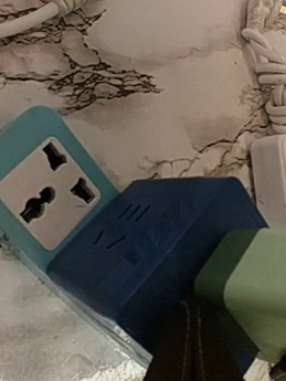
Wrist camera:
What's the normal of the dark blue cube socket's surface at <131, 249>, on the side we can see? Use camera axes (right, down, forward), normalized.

[-0.54, -0.72, -0.44]

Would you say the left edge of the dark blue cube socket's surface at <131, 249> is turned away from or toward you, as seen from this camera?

away from me

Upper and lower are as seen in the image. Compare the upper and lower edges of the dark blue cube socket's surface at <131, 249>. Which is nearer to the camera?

the lower edge

